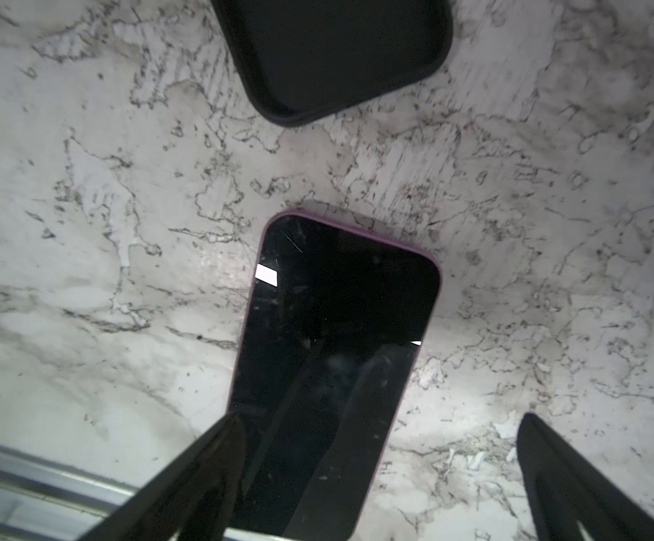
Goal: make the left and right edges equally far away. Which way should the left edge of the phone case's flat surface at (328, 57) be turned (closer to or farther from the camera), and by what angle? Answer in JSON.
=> {"turn": "closer", "degrees": 6}
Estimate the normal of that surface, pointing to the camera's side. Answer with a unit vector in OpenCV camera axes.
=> (-0.12, 0.26, -0.96)
